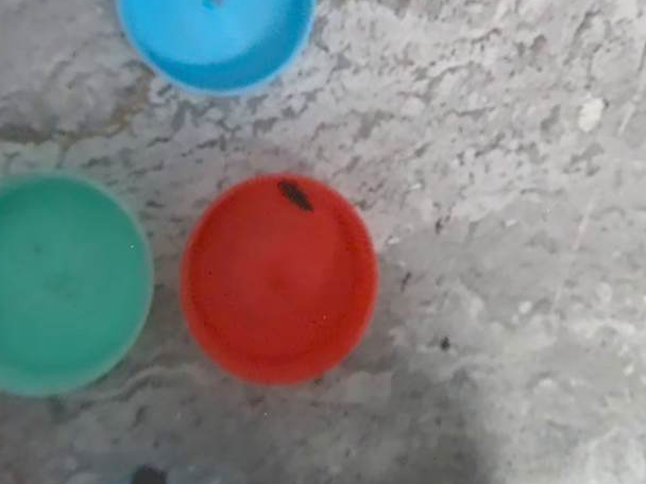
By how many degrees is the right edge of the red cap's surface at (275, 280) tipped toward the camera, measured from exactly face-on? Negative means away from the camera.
-2
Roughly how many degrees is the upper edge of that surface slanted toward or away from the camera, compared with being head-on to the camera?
Toward the camera by 6°
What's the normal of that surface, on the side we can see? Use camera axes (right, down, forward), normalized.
(0.09, 0.06, -0.99)
